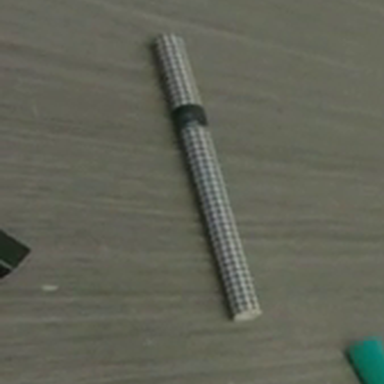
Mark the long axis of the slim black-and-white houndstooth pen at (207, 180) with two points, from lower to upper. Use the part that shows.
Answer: (248, 319) and (166, 35)
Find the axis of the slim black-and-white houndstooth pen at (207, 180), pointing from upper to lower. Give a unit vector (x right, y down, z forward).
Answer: x=0.20, y=0.88, z=-0.43
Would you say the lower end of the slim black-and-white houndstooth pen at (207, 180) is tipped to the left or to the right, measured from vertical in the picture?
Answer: right
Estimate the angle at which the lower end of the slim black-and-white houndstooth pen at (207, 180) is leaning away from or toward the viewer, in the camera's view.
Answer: toward by 26 deg
